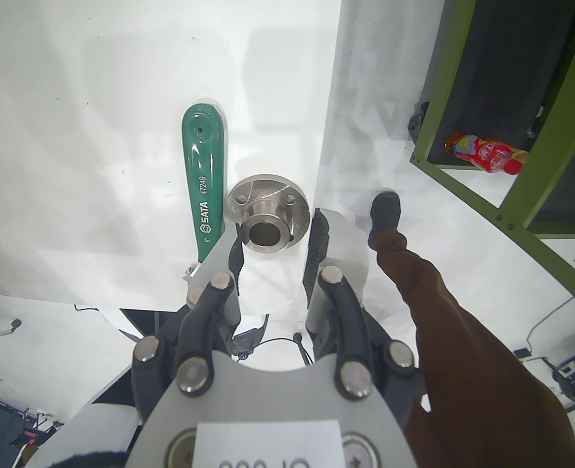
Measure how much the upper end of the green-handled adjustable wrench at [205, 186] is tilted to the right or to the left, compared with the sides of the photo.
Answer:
left by 3 deg
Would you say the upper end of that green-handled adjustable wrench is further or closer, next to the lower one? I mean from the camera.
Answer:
closer
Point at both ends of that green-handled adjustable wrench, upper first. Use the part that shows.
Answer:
[202, 103] and [209, 261]
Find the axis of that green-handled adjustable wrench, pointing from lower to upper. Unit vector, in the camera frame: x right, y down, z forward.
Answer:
x=0.17, y=-0.79, z=-0.59
